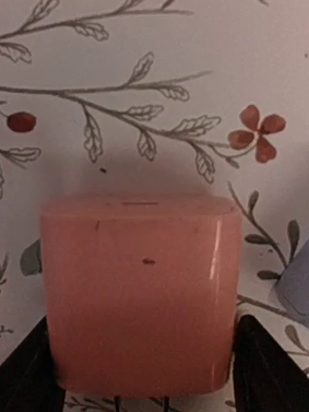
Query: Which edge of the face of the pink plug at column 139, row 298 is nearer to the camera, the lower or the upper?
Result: upper
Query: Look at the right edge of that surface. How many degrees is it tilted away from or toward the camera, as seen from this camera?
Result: toward by 3°
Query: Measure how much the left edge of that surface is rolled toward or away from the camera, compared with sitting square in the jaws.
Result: away by 1°
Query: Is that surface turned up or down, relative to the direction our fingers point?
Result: up
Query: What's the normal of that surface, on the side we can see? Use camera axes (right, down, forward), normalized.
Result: x=-0.01, y=0.17, z=-0.98
